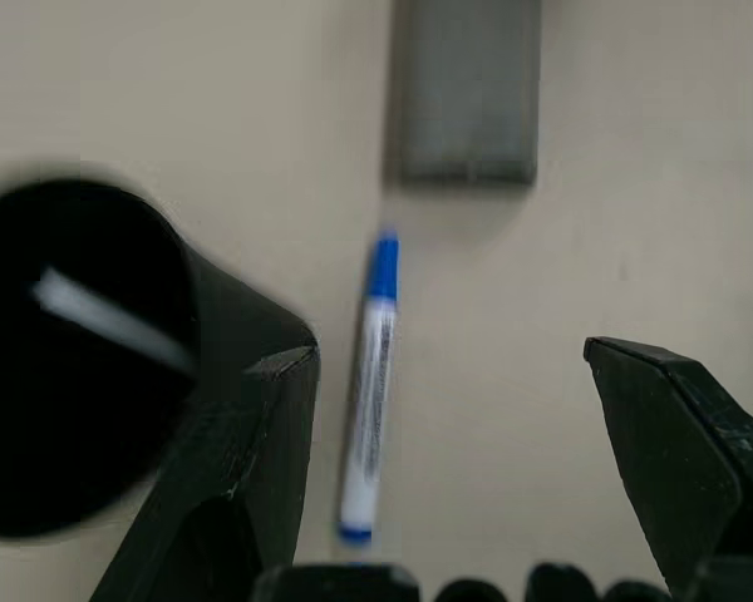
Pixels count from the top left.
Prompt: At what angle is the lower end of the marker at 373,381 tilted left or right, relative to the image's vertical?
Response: 6 degrees left.

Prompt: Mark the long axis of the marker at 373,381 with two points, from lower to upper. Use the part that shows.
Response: 356,544 and 388,231

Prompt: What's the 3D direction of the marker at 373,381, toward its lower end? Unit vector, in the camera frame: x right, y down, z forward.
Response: x=-0.10, y=0.99, z=-0.05

